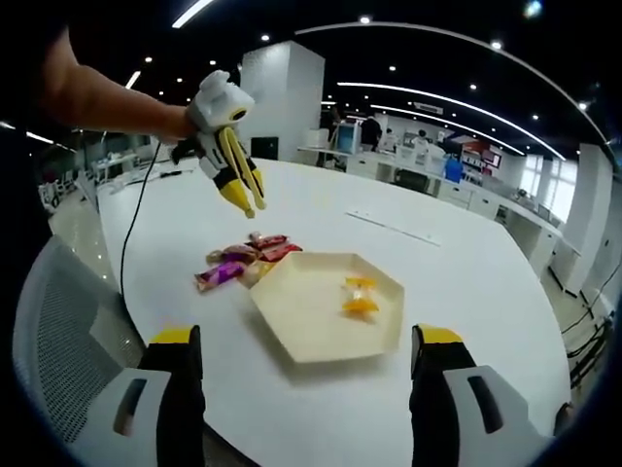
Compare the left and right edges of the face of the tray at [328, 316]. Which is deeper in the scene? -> Right.
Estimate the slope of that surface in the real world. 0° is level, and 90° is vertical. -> 1 deg.
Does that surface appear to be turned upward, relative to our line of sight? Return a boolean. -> True
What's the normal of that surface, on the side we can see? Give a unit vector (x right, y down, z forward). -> (0.07, -0.88, -0.46)
